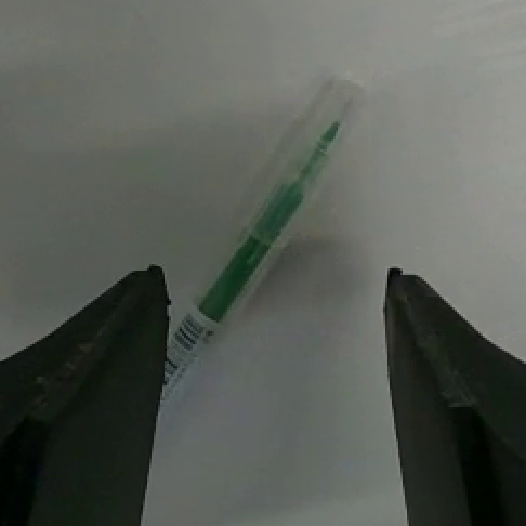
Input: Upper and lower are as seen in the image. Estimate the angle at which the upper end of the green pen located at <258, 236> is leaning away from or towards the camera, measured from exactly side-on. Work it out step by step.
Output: Ends: upper <351, 83>; lower <162, 393>
Axis, lower to upper (right, down, forward): x=0.48, y=-0.78, z=-0.41
Result: 24 degrees towards
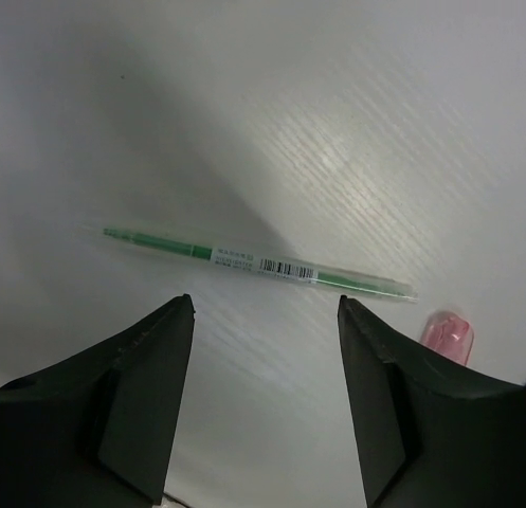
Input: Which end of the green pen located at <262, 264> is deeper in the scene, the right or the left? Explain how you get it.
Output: Ends: right <417, 295>; left <102, 232>
Axis, left to right (right, down, forward): x=0.97, y=0.20, z=0.17
Result: right
